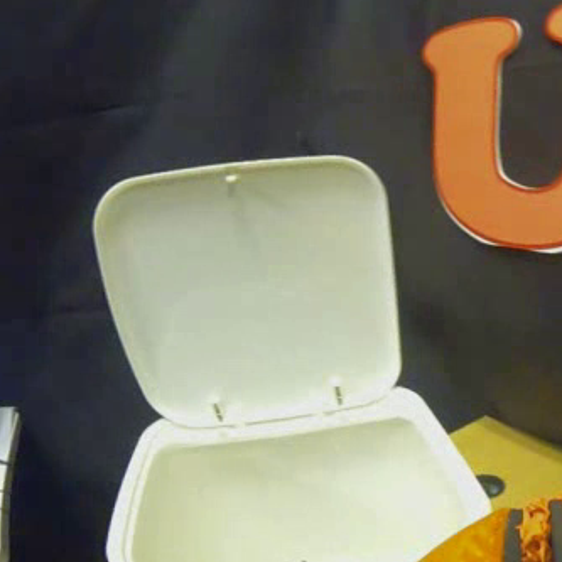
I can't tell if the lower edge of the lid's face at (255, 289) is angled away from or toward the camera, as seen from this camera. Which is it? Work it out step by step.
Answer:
Normal (right, down, forward): (0.04, 0.33, -0.94)
Result: away
